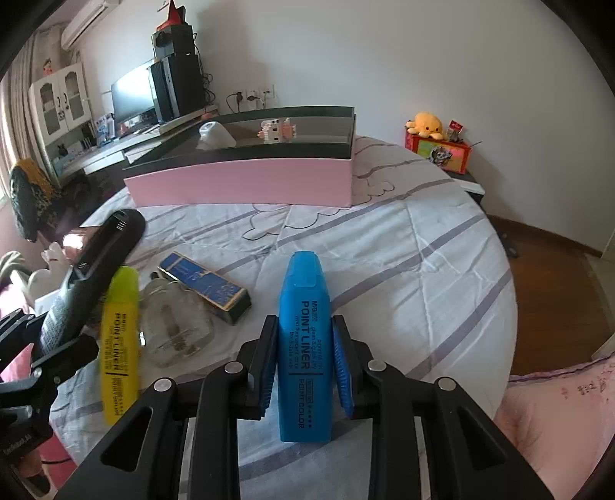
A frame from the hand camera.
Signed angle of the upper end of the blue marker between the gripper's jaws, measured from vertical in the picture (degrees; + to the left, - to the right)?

1

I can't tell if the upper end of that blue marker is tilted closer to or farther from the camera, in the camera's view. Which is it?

farther from the camera

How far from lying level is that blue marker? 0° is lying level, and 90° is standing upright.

12 deg

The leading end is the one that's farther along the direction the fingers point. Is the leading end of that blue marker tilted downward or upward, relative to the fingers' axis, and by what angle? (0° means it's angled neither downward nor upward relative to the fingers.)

42 deg upward

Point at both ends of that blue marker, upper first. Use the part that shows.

[302, 251] and [306, 442]

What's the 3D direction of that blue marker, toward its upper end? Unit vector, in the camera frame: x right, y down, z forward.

(-0.03, -0.80, 0.60)

